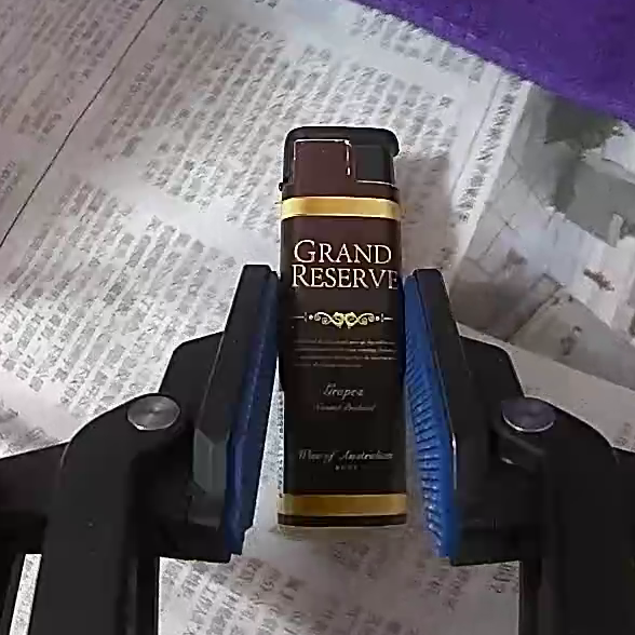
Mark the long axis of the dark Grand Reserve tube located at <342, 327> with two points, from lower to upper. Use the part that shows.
<347, 526> and <337, 126>
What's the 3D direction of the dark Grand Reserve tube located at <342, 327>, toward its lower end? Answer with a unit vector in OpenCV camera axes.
[0.01, 0.99, -0.17]
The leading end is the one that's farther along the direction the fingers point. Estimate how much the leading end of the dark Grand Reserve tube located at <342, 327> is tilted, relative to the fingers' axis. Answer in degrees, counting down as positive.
-48
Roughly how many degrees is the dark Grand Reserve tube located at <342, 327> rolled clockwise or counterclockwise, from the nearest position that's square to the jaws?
2 degrees counterclockwise
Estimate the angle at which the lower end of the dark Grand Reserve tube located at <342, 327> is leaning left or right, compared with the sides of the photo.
1 degree right
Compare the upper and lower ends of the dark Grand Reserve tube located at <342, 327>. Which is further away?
Upper
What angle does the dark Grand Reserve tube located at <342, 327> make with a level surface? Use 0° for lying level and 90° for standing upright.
3 degrees
